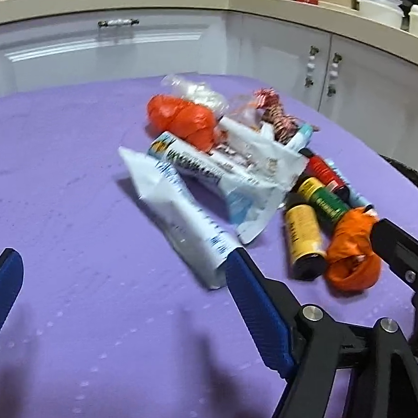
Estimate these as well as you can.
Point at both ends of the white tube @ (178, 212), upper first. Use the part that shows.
(125, 143) and (229, 282)

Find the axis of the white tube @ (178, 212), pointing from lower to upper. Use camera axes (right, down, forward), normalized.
x=-0.55, y=-0.64, z=0.53

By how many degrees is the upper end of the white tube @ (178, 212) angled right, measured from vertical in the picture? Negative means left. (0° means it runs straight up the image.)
-37

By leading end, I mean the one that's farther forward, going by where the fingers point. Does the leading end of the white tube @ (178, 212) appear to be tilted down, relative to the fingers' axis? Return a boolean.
false

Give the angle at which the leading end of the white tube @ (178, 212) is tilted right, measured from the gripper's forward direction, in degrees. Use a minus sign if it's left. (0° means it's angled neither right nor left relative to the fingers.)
-23

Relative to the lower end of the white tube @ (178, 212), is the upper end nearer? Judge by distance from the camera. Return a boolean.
false

